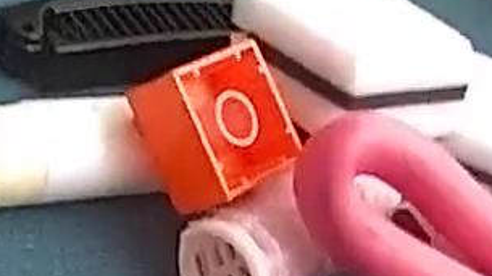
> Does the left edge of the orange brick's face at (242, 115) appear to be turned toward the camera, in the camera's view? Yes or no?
yes
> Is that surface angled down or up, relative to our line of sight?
up
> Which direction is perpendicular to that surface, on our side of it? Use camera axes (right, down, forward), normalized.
(0.66, -0.16, -0.73)
